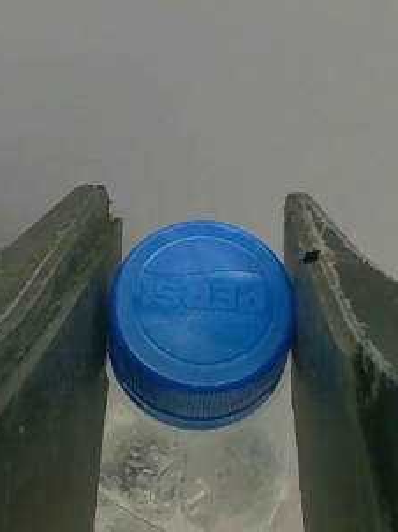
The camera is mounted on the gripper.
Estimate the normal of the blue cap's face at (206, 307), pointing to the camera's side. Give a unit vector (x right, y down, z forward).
(0.05, -0.28, -0.96)
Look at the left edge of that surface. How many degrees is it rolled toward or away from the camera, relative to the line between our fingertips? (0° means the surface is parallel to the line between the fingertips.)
5° toward
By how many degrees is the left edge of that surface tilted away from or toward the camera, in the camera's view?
4° toward
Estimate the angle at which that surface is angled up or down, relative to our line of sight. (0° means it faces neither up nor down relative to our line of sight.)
13° up
